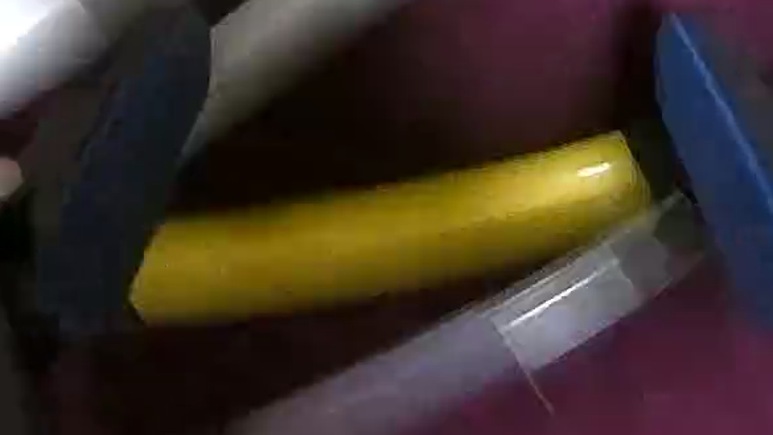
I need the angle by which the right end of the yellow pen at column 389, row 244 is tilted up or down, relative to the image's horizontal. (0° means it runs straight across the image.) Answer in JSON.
{"direction": "up", "degrees": 12}
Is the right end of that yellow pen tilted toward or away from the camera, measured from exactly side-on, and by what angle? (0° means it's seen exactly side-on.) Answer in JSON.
{"direction": "toward", "degrees": 4}
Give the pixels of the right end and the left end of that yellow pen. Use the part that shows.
column 647, row 172 and column 125, row 285
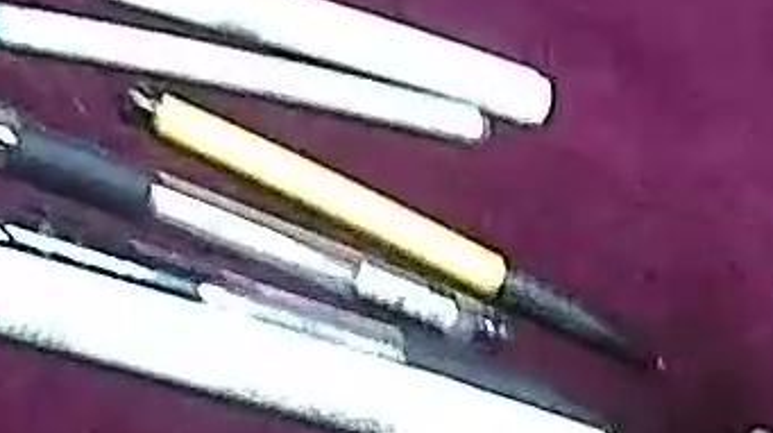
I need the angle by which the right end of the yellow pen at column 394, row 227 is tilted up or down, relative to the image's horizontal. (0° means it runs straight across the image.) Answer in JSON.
{"direction": "down", "degrees": 27}
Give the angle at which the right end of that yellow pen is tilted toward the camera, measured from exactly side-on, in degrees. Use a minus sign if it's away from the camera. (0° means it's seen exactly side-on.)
-15
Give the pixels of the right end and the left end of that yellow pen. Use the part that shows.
column 655, row 362 and column 128, row 99
